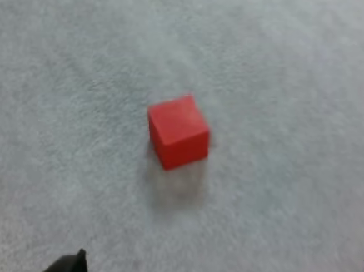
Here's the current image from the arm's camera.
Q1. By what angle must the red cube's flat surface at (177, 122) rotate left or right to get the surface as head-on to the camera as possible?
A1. Turn it 2 deg left.

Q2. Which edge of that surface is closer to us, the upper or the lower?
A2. Lower.

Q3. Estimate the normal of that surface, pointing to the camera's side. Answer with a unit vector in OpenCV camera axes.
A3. (0.03, -0.58, -0.81)

